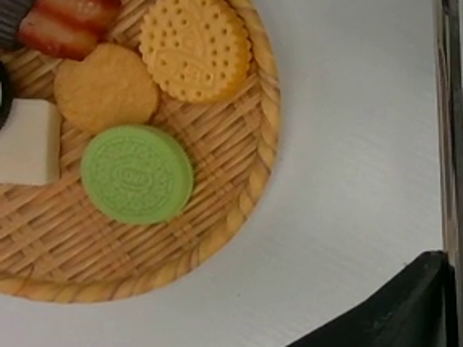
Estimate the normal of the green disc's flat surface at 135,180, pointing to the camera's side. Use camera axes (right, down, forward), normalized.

x=-0.35, y=0.19, z=-0.92

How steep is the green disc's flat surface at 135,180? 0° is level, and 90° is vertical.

5°

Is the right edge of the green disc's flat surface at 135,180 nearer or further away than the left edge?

nearer

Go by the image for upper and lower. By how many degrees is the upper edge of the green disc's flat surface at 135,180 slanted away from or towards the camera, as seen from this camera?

13° towards

